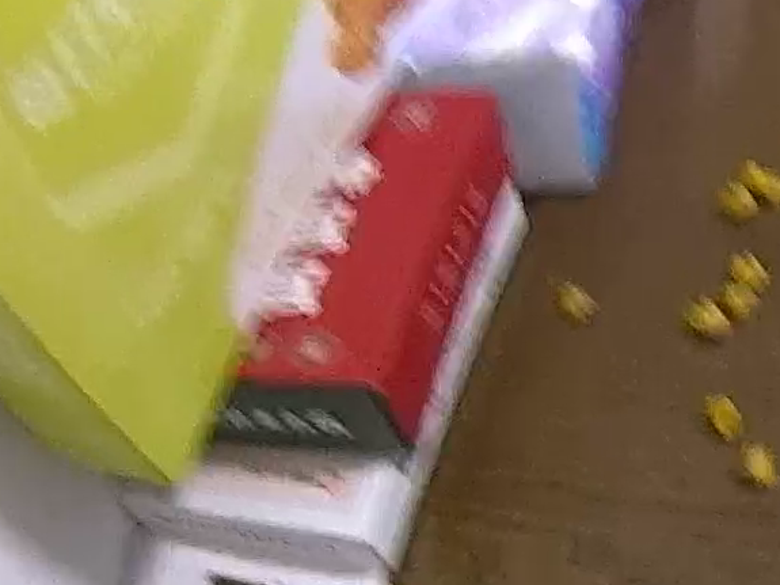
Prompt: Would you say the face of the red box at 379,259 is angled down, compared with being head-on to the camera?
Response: No.

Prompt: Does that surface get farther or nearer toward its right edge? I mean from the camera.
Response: Nearer.

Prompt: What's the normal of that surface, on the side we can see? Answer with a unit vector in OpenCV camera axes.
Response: (-0.34, -0.62, -0.71)

